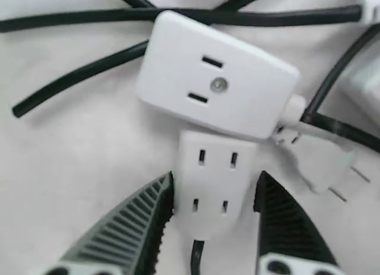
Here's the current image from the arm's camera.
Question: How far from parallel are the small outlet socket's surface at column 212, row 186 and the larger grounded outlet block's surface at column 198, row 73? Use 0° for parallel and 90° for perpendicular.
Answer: 3 degrees

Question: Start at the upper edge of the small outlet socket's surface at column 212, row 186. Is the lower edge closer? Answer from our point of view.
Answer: No

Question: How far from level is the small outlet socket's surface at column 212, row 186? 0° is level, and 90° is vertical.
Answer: 1 degree

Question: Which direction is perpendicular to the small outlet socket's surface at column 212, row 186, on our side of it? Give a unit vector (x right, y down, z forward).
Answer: x=-0.01, y=0.39, z=-0.92

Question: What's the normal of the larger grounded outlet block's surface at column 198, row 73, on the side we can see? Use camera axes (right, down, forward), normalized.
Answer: x=0.04, y=0.40, z=-0.92

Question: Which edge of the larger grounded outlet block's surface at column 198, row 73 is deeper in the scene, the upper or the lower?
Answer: The lower edge

